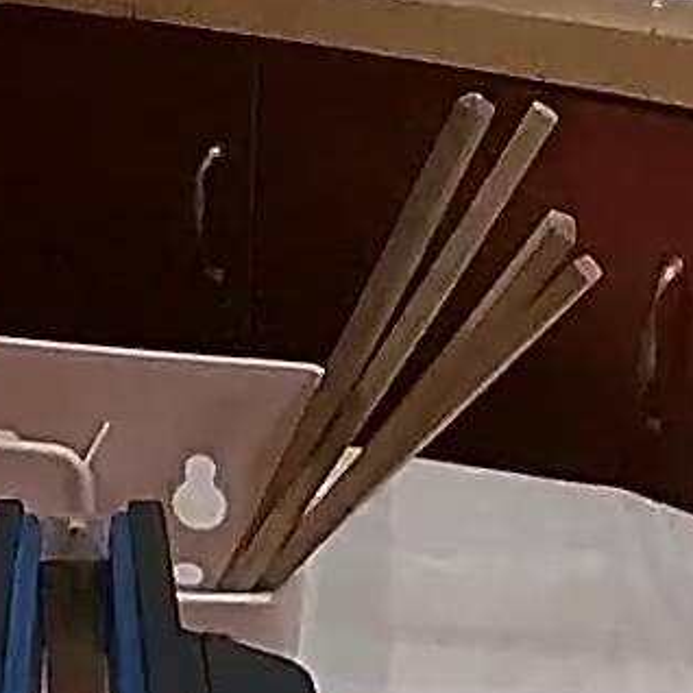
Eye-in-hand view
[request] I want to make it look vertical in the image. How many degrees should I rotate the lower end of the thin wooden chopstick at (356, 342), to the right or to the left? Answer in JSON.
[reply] {"turn": "right", "degrees": 28}
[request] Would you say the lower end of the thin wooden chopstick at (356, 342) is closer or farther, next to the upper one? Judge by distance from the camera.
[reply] farther
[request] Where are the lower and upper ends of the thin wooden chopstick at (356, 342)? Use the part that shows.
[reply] (221, 585) and (483, 95)
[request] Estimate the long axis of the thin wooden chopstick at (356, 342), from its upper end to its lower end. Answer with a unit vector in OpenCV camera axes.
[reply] (-0.37, 0.70, 0.61)
